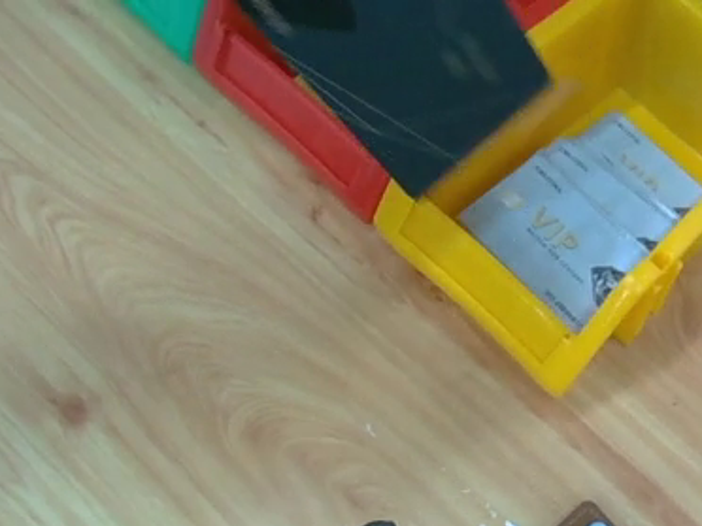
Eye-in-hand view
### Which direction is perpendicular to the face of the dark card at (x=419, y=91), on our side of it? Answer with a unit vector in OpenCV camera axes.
[0.22, 0.32, -0.92]

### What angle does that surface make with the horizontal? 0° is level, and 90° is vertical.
54°

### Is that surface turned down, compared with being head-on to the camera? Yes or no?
yes

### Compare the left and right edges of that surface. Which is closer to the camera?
the left edge

